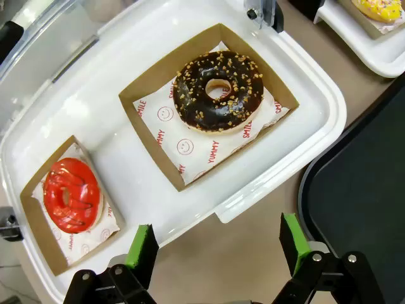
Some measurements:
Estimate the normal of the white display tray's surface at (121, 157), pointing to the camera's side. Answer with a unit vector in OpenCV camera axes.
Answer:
x=-0.20, y=-0.15, z=-0.97
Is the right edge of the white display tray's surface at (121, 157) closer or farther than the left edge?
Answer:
Closer
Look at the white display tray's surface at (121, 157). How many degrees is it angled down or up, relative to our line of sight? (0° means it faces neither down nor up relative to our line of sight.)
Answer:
9 degrees up
